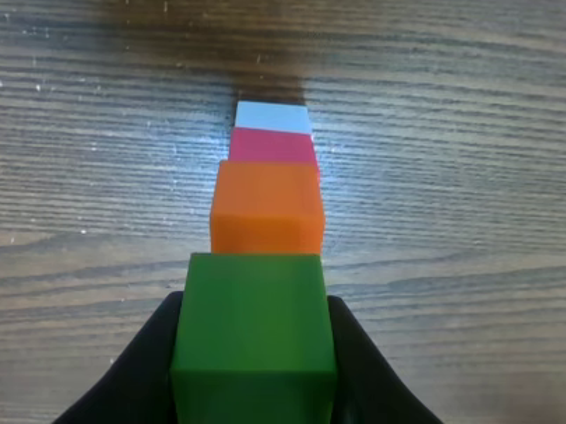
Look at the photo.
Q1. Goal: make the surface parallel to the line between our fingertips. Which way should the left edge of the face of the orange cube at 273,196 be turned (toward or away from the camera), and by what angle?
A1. turn it toward the camera by 2°

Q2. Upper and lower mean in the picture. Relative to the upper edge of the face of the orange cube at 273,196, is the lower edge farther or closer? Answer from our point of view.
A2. closer

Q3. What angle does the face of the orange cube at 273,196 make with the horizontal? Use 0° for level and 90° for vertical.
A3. 83°

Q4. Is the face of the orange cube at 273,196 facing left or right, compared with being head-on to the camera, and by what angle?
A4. right by 1°

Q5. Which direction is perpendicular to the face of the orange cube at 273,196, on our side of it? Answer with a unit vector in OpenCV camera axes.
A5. x=0.03, y=-0.76, z=-0.65

